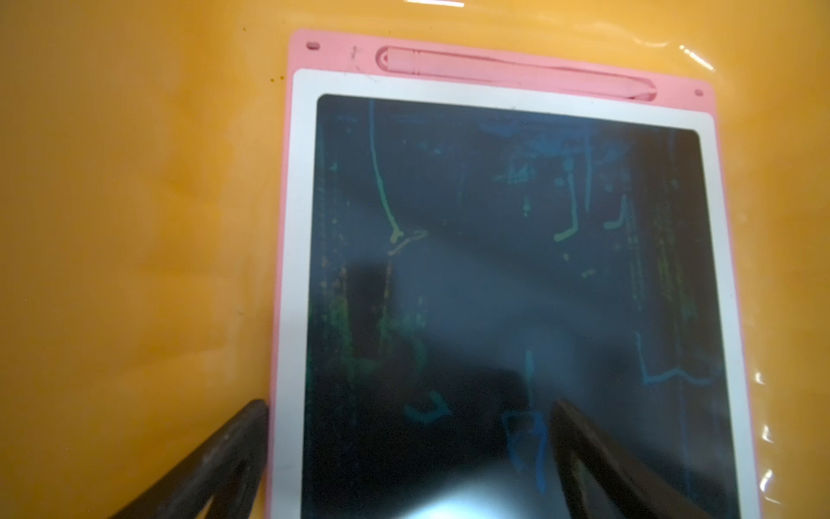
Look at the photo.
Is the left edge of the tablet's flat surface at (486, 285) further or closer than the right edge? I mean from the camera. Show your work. Normal (right, down, forward): [0.16, -0.10, -0.98]
Result: closer
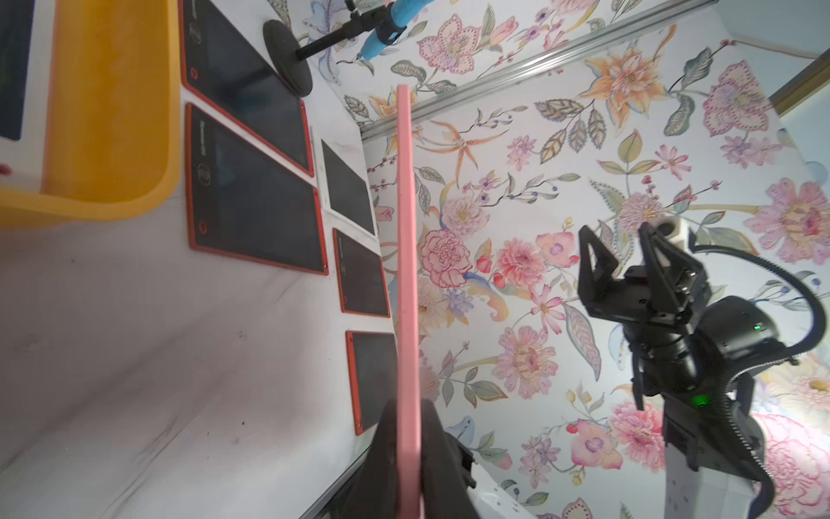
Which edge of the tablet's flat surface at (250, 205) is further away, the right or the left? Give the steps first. Normal (right, down, forward): [0.94, -0.25, -0.22]
Result: right
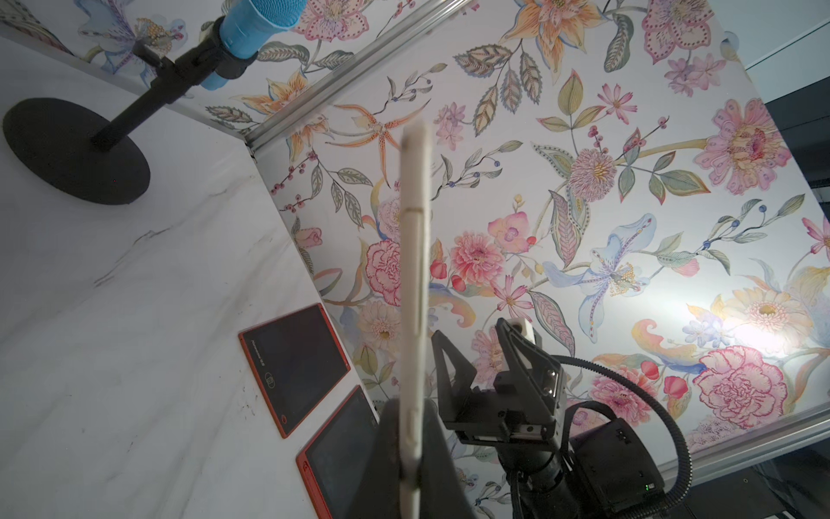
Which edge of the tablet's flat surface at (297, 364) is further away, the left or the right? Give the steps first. Normal (right, down, forward): [0.87, -0.46, -0.17]
Result: right
